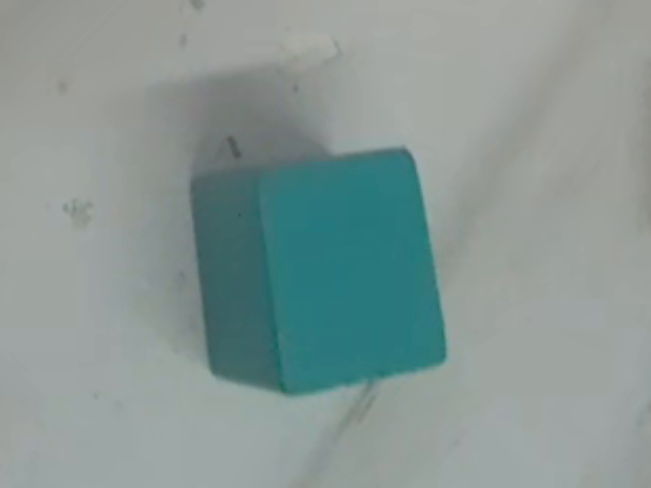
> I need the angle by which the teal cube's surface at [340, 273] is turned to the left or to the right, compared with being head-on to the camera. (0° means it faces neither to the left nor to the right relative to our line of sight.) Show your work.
Normal (right, down, forward): x=0.41, y=-0.01, z=-0.91
Result: to the right by 25°
